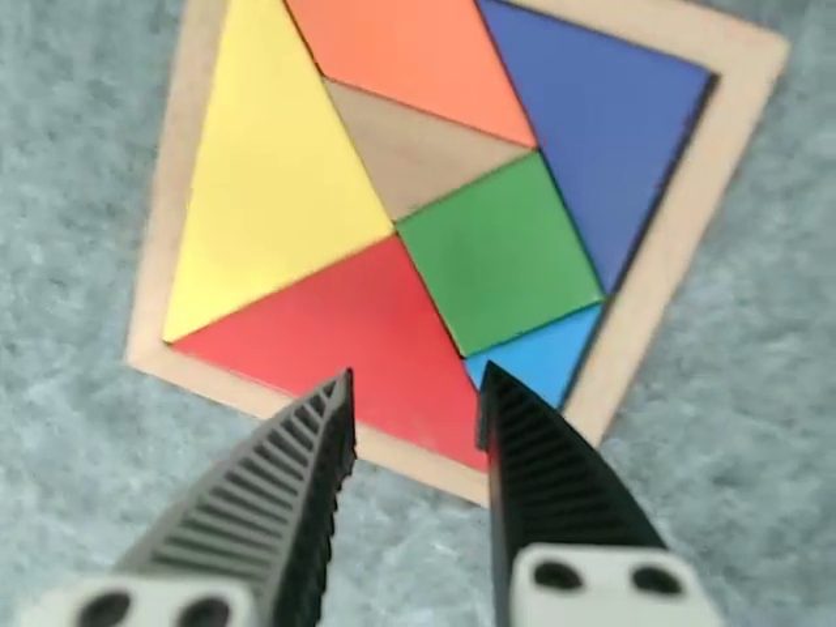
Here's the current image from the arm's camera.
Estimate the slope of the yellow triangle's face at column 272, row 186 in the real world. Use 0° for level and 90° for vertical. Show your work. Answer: Normal (right, down, forward): x=-0.18, y=0.28, z=-0.95
Up: x=-0.15, y=0.28, z=-0.95
Result: 1 degree
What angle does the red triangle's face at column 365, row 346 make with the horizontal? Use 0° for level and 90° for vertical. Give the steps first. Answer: Normal (right, down, forward): x=-0.19, y=0.23, z=-0.95
Up: x=-0.15, y=0.28, z=-0.95
Result: 4 degrees
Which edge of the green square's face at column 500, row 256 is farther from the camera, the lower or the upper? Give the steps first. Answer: Normal (right, down, forward): x=-0.16, y=0.27, z=-0.95
Result: the lower edge
